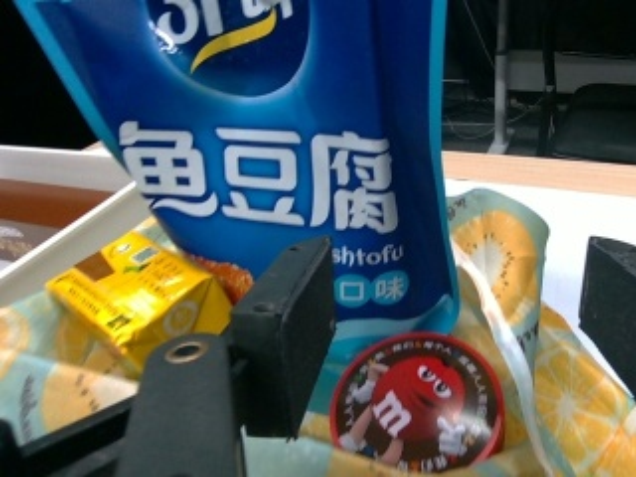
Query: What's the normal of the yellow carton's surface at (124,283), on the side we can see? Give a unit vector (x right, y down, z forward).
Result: [-0.23, -0.77, -0.59]
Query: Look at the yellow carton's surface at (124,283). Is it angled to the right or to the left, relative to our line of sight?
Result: Left
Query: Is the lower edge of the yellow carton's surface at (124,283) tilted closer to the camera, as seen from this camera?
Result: Yep
